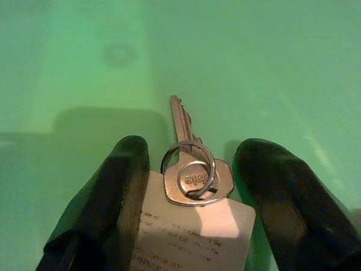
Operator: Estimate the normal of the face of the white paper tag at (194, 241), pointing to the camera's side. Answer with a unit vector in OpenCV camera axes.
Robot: [0.03, -0.37, -0.93]
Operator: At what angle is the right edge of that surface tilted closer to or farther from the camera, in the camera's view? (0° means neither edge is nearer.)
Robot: 4° farther
